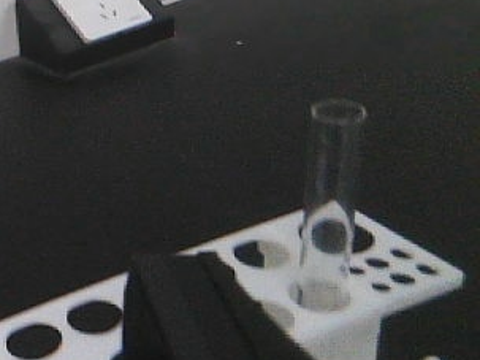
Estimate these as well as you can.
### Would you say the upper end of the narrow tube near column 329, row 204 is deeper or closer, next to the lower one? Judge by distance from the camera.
closer

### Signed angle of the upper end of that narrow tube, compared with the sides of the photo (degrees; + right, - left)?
5

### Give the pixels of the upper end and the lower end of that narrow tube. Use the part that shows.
column 338, row 98 and column 319, row 310

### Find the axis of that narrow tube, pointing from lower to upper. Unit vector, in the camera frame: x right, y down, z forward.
[0.02, -0.80, -0.60]

